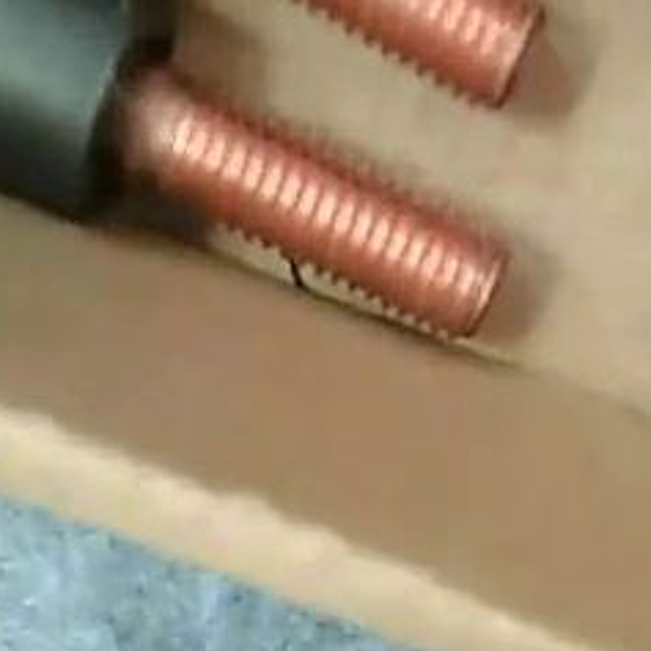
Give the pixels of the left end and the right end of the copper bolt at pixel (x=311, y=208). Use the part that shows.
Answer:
(x=116, y=109) and (x=491, y=299)
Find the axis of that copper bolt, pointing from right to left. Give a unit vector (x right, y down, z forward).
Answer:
[-0.91, -0.42, 0.01]
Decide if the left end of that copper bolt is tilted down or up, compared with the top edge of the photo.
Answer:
up
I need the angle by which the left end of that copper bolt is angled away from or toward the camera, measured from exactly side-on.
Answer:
3 degrees away from the camera
